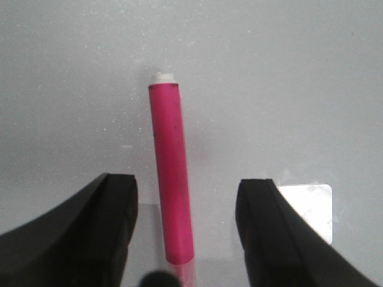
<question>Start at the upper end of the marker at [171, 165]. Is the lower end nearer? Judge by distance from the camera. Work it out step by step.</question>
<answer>Ends: lower [181, 265]; upper [162, 73]
Axis, upper to lower (right, down, forward): x=0.10, y=0.99, z=0.10
Result: Nope.</answer>
